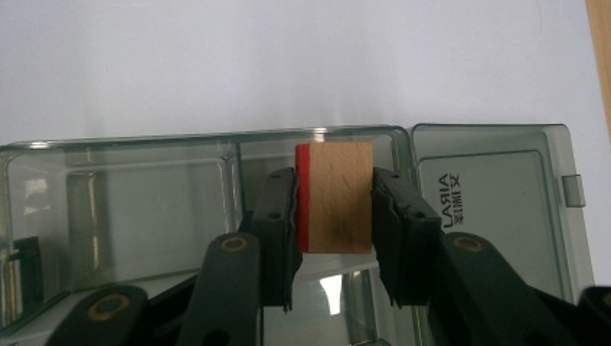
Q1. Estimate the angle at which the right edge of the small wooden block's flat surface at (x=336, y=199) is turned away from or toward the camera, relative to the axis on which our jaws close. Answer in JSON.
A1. {"direction": "away", "degrees": 1}

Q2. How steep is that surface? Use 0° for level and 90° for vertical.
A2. 18 degrees

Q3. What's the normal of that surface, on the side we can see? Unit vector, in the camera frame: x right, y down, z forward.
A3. x=0.03, y=0.00, z=-1.00

